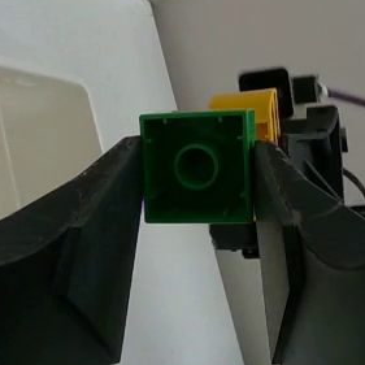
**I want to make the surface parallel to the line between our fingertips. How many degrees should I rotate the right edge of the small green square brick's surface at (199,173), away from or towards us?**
Turn it away from us by 6 degrees.

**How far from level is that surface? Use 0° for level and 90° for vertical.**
80 degrees.

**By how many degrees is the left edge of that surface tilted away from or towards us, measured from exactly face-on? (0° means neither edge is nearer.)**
Away by 9 degrees.

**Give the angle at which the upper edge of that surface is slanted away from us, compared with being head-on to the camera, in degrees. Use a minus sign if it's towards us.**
-4

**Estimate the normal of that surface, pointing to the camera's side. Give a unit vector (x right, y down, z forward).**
x=-0.19, y=0.08, z=-0.98

